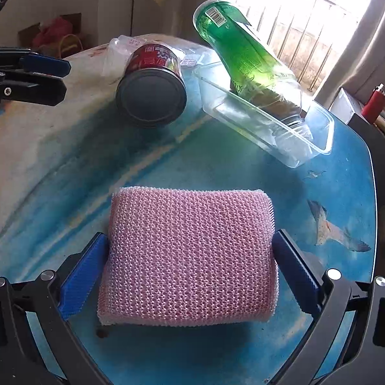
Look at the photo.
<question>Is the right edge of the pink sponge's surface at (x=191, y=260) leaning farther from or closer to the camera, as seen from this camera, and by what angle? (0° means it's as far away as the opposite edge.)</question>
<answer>Farther from the camera by 6 degrees.</answer>
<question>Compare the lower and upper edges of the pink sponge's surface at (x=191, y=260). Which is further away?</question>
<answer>The upper edge.</answer>
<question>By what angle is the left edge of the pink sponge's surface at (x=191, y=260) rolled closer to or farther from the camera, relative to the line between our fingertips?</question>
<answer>Closer to the camera by 6 degrees.</answer>
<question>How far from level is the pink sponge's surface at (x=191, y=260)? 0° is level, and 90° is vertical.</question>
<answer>3 degrees.</answer>
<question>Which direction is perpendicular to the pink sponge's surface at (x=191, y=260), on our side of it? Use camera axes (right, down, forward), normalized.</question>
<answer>[0.11, -0.49, -0.86]</answer>
